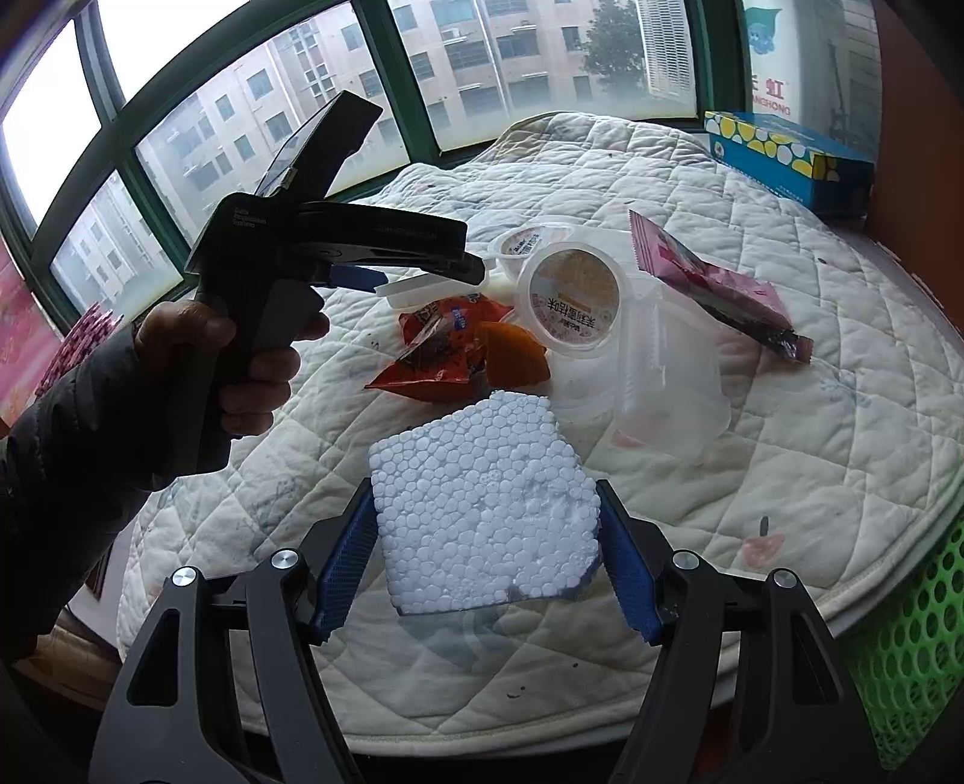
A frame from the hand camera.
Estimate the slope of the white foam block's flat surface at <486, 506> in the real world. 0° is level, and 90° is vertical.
6°
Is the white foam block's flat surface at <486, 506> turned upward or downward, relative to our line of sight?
upward
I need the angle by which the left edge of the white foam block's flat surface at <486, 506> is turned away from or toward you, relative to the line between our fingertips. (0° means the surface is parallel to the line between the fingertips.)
away from me by 11°
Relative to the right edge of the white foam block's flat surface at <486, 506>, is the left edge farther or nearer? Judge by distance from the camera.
farther
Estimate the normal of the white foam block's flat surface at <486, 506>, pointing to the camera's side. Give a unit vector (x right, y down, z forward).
[-0.20, -0.55, -0.81]
